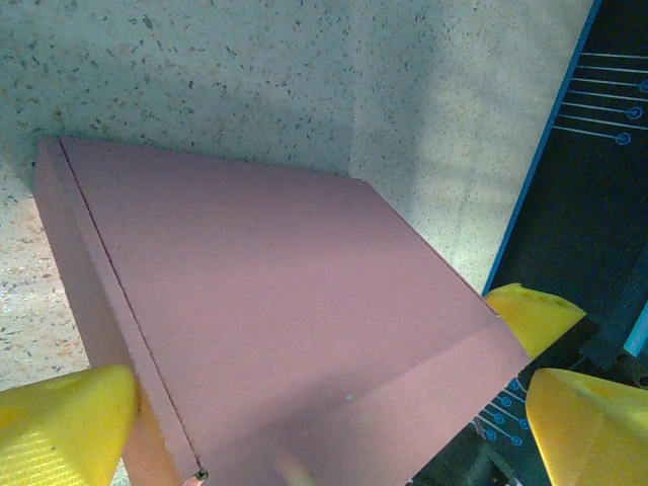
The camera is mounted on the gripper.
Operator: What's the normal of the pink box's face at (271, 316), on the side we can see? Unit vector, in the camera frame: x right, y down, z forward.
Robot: [0.49, -0.71, -0.51]
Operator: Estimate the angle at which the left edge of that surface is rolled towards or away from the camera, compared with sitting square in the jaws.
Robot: 30° towards the camera.
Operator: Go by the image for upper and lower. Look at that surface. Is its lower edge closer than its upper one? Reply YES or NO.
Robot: YES
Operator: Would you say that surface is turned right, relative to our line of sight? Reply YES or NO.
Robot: YES
